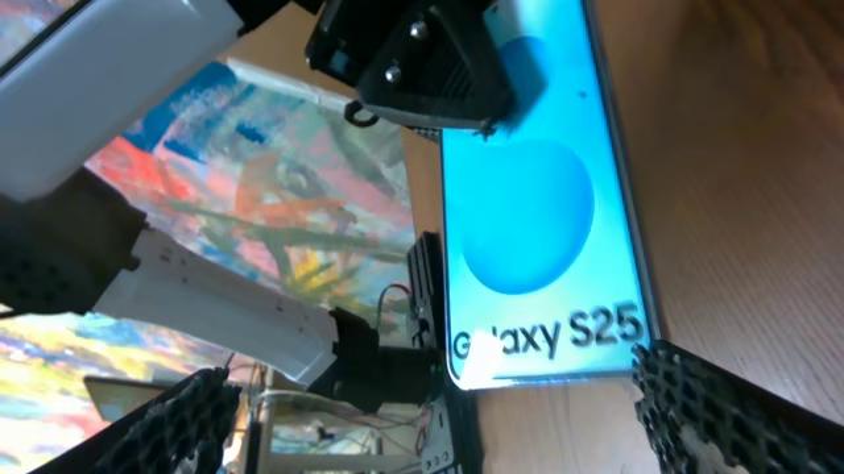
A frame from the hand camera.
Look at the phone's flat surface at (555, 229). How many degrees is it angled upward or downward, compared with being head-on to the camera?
up by 16 degrees
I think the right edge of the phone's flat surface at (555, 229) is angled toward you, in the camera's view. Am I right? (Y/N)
Y
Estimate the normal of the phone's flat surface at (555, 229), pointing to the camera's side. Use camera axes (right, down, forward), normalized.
(-0.76, -0.22, -0.61)
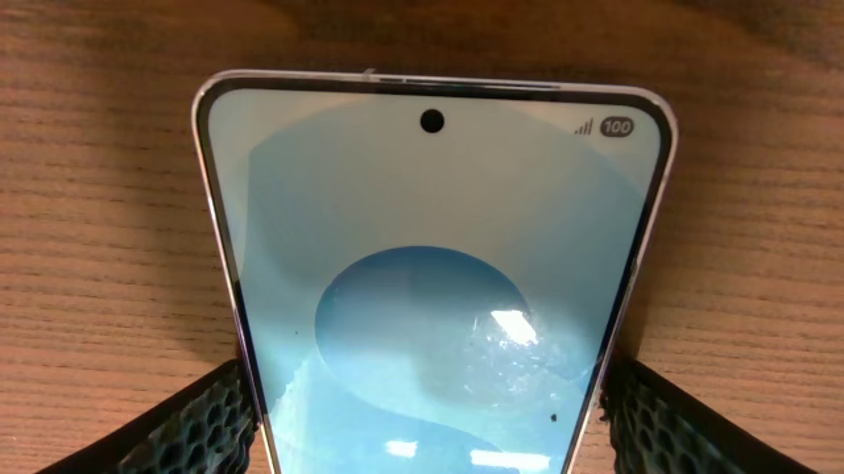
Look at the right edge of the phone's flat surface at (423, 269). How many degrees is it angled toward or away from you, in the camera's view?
toward by 2 degrees
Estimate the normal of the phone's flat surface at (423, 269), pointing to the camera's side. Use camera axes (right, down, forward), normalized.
(-0.03, 0.44, -0.90)
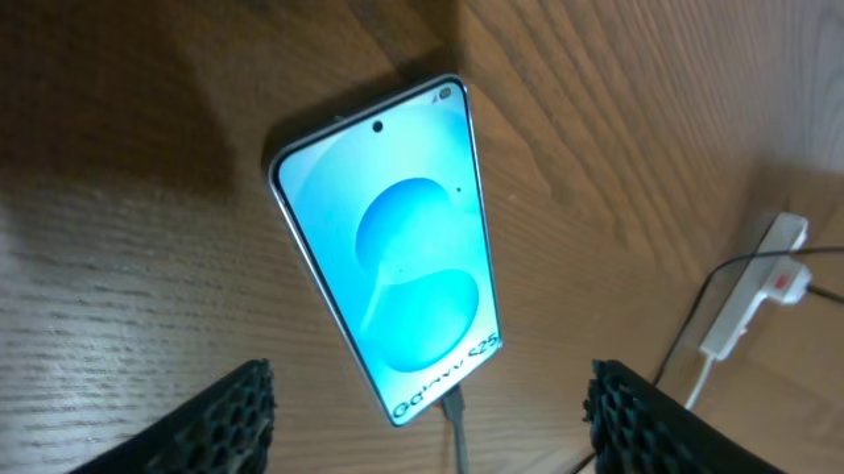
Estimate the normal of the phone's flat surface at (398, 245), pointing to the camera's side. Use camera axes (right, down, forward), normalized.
(0.57, 0.40, -0.72)
